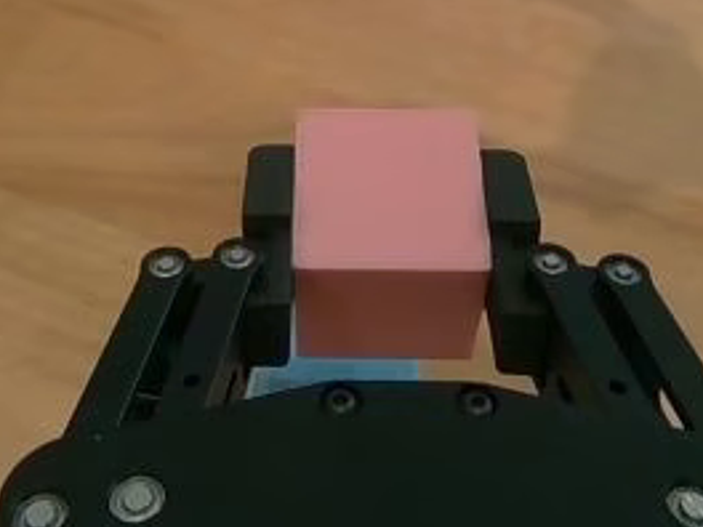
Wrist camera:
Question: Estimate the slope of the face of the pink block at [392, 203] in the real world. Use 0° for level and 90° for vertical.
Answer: 6 degrees

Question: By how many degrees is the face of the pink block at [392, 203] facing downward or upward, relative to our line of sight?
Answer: 40 degrees up

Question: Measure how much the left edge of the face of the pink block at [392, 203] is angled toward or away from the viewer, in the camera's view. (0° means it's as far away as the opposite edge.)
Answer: 2 degrees toward

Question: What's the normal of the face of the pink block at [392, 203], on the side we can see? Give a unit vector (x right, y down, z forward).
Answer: x=0.01, y=-0.60, z=-0.80

